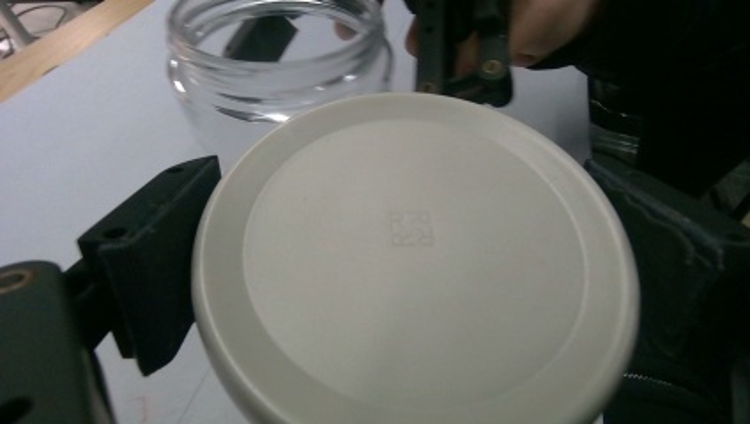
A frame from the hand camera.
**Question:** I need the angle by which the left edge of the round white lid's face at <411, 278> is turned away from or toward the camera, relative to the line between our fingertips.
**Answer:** toward the camera by 1°

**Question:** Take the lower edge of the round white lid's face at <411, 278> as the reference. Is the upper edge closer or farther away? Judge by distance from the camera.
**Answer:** farther away

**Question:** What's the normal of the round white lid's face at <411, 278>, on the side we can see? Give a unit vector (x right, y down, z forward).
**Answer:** (0.02, -0.53, -0.85)

